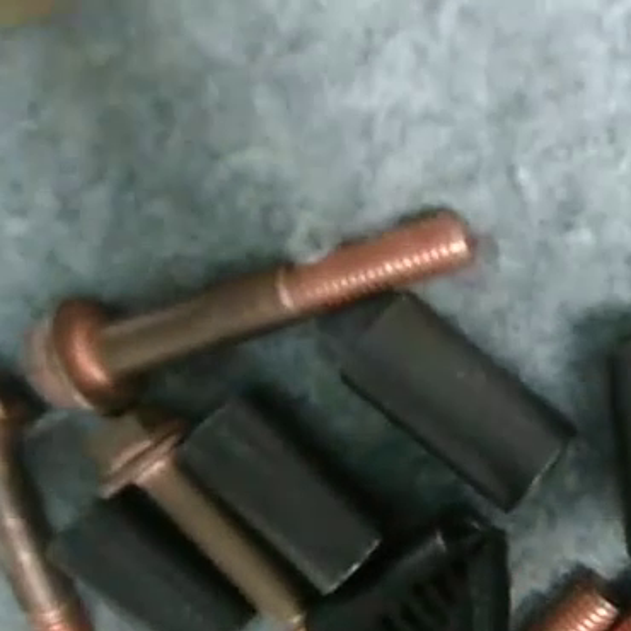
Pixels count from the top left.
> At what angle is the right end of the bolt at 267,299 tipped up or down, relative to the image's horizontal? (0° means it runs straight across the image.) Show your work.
Ends: right 468,230; left 30,382
Result: 19° up
